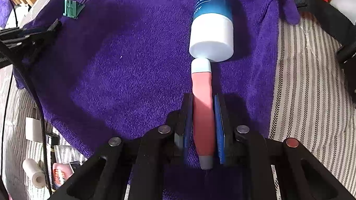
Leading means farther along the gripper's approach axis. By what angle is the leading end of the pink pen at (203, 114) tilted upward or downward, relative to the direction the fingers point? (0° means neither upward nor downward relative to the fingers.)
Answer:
50 degrees up
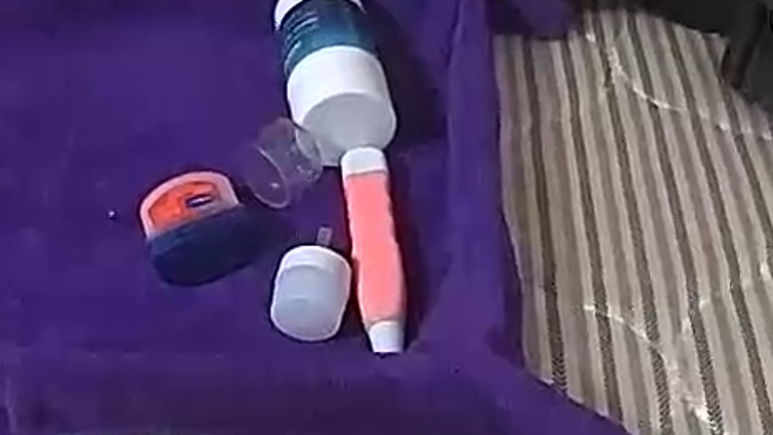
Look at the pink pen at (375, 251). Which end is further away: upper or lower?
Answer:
upper
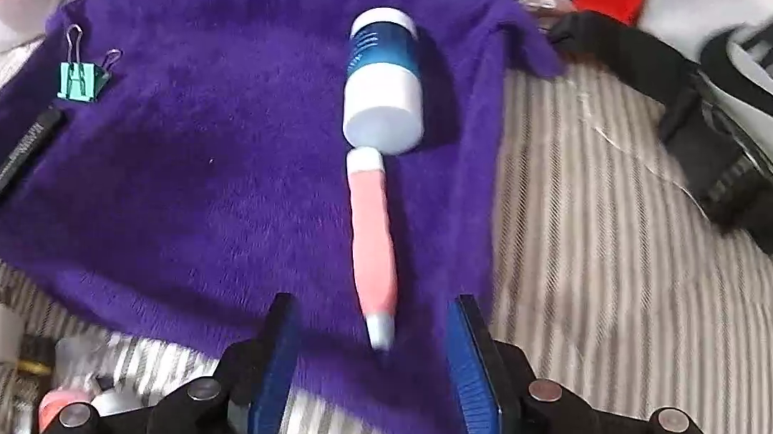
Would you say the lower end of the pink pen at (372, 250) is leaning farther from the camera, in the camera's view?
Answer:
no
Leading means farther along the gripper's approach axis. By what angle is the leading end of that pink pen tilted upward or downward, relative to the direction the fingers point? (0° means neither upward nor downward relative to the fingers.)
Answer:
44 degrees up
